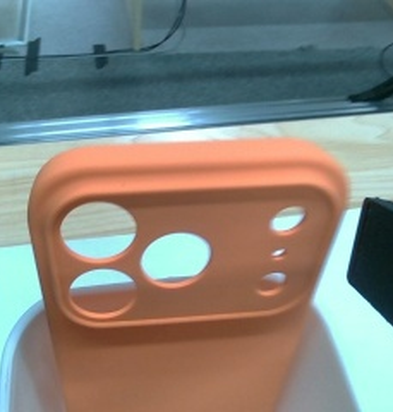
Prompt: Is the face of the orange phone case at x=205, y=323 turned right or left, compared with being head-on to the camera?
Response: Right.

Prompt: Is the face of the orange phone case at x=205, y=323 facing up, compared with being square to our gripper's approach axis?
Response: No.

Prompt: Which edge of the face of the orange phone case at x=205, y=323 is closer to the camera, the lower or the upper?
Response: Upper.

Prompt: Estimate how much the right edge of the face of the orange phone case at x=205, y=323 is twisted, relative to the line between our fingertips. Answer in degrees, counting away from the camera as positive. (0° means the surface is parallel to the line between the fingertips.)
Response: 3

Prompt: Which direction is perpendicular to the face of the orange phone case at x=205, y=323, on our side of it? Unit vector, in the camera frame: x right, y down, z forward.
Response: [0.19, 0.57, -0.80]

